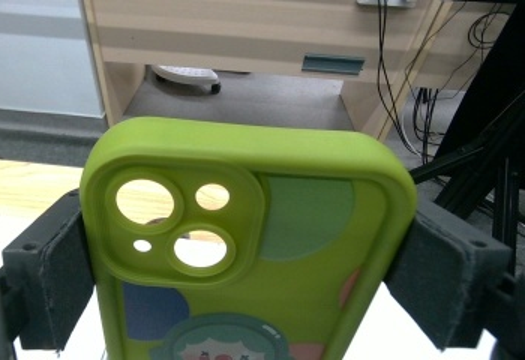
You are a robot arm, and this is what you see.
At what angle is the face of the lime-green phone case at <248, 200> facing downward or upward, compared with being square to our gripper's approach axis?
down by 10 deg
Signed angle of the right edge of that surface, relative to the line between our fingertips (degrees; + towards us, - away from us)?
1
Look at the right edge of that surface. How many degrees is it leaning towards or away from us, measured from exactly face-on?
away by 6 deg
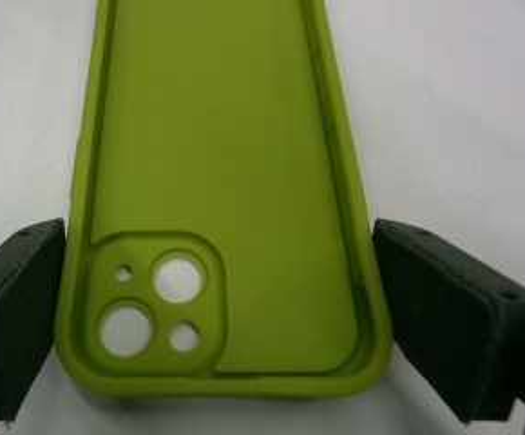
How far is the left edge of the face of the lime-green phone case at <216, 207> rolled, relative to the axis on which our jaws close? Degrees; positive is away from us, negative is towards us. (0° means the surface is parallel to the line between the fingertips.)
0
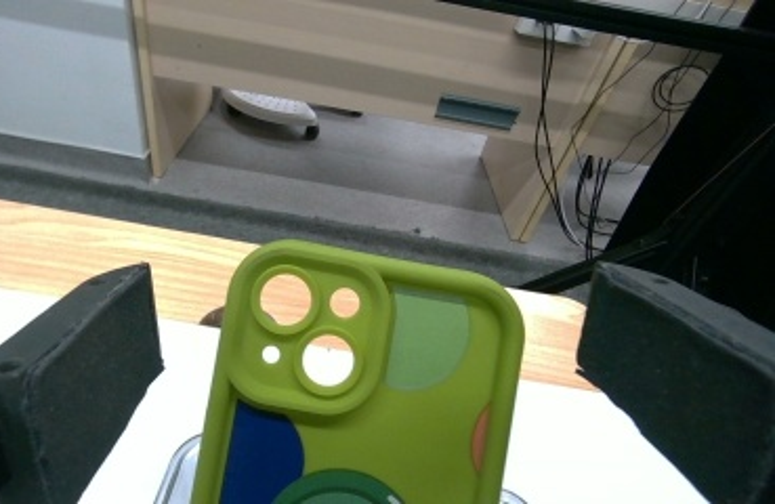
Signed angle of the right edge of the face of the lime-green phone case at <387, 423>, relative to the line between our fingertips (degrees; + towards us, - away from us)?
0
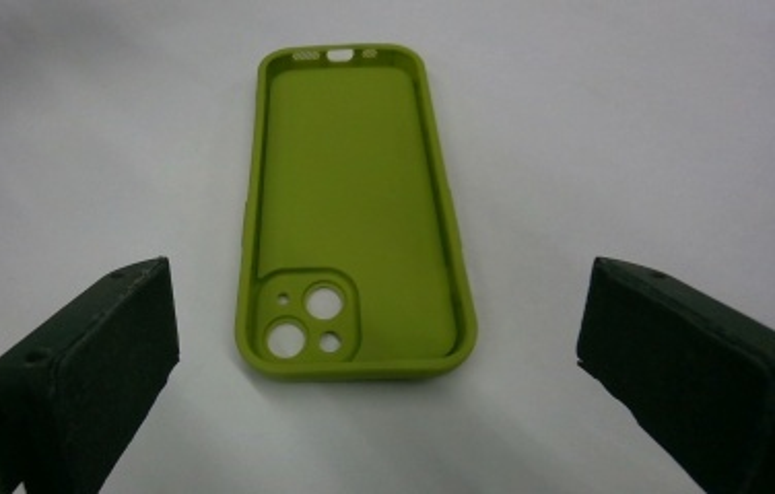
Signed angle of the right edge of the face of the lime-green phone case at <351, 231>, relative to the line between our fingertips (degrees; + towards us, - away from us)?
1
